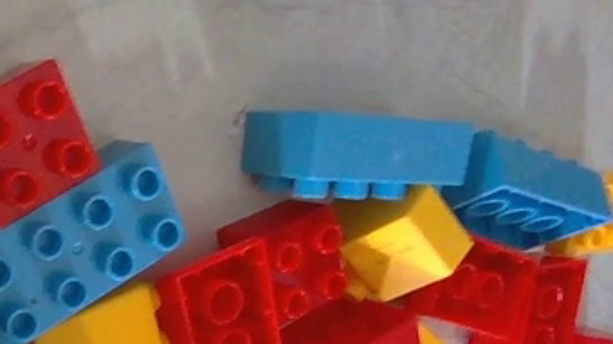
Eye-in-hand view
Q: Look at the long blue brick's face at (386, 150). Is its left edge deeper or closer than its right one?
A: Closer.
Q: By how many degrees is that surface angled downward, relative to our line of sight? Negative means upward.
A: 5
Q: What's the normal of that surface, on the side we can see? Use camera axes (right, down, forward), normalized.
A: x=0.68, y=0.07, z=-0.73
